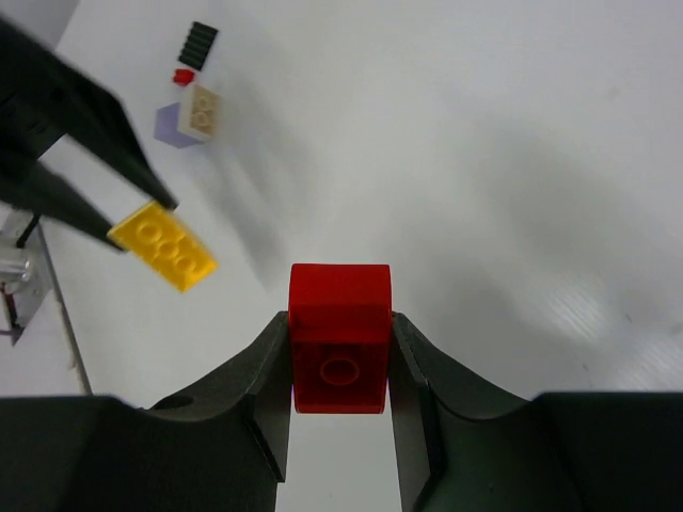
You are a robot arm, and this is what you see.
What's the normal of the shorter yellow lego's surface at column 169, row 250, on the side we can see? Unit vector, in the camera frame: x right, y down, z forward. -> x=0.43, y=0.34, z=-0.83
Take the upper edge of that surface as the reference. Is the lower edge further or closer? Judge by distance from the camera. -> further
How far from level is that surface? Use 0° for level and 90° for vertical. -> 66°
